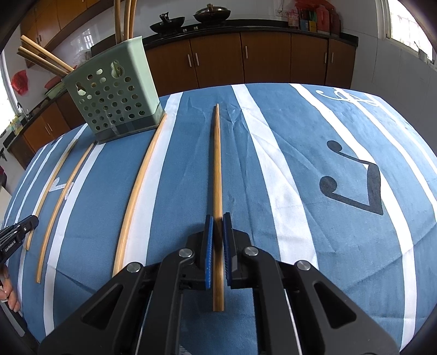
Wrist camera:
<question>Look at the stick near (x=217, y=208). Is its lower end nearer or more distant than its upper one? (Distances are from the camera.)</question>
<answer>nearer</answer>
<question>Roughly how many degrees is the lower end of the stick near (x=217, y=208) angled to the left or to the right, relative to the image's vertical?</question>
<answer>right by 1°</answer>
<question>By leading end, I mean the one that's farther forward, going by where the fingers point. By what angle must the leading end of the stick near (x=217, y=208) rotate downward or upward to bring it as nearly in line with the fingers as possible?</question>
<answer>turn it down by 35°</answer>
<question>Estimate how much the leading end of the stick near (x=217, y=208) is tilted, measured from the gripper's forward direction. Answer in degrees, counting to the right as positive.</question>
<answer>-1</answer>
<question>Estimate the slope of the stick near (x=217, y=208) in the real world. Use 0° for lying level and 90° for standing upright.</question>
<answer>0°</answer>
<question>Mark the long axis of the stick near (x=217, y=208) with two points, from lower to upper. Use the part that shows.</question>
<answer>(x=218, y=311) and (x=217, y=103)</answer>
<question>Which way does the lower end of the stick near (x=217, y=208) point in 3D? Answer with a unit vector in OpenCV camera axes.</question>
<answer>(0.01, 0.77, -0.64)</answer>
